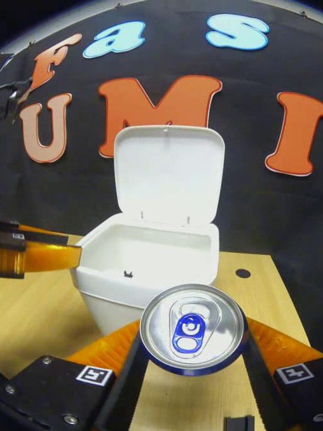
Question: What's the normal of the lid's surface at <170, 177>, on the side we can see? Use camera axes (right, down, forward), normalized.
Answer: x=-0.31, y=0.35, z=-0.88

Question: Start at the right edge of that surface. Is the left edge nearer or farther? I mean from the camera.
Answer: farther

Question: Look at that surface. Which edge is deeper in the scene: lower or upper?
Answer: lower

